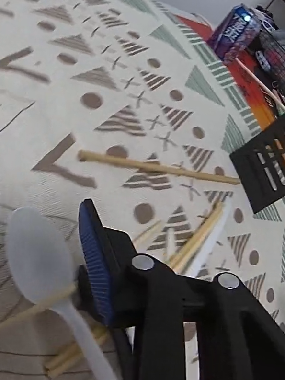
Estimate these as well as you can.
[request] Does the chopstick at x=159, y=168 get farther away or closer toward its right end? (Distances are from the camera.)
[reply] farther away
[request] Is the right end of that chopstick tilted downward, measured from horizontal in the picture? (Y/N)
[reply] Y
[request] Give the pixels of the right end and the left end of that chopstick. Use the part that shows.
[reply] x=240, y=181 and x=77, y=154
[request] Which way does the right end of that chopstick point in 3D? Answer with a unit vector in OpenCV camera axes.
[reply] (0.76, 0.09, 0.64)
